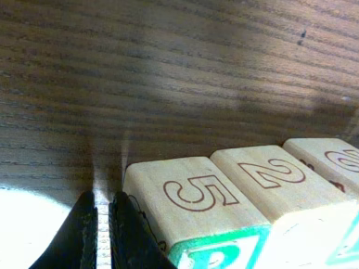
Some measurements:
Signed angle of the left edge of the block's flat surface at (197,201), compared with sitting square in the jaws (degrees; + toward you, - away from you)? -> 5
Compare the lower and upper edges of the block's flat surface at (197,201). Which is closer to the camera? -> the lower edge
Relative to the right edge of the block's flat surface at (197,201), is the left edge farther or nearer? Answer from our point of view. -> nearer
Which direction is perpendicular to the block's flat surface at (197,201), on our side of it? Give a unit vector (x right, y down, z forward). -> (0.22, -0.85, -0.49)
